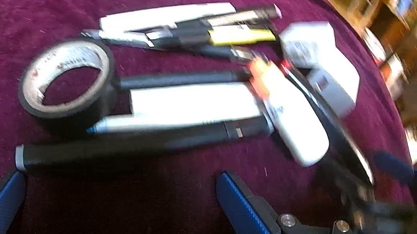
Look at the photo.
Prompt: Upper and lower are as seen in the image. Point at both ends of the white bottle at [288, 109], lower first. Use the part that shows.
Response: [315, 163] and [256, 59]

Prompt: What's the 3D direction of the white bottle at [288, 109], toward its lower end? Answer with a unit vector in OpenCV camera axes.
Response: x=0.54, y=0.84, z=-0.02

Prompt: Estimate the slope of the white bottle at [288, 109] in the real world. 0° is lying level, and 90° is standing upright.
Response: 12 degrees.

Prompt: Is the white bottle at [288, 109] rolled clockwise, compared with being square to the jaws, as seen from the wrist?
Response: No.

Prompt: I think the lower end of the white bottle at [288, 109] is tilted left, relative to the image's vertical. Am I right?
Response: No.

